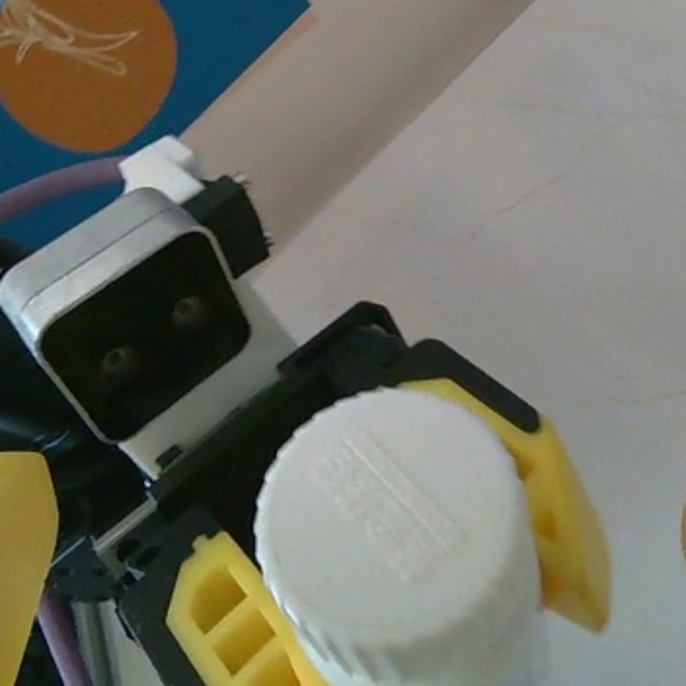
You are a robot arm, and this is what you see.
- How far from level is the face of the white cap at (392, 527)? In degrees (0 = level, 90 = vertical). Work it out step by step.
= Normal (right, down, forward): (-0.17, -0.61, -0.77)
Up: (-0.58, -0.50, -0.65)
Result: 25°.
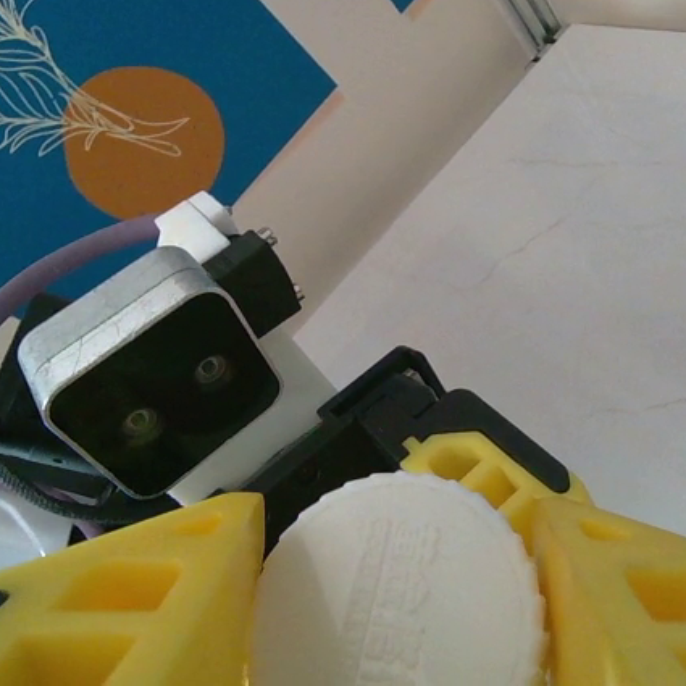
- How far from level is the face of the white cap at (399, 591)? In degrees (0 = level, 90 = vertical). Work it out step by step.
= Normal (right, down, forward): (-0.20, -0.54, -0.82)
Up: (-0.65, -0.50, -0.58)
Result: 30°.
